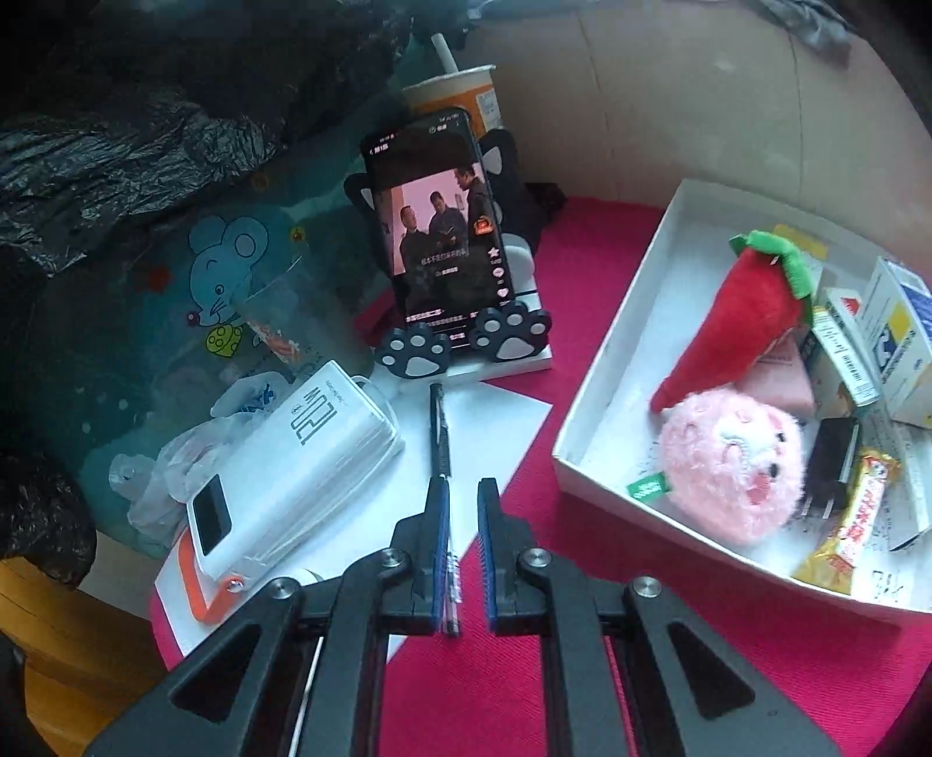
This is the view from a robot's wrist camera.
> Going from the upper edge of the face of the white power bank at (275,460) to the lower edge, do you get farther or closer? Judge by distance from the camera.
closer
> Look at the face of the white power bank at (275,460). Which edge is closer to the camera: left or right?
right
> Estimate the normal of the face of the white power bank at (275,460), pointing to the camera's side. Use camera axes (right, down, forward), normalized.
[-0.26, -0.60, -0.75]
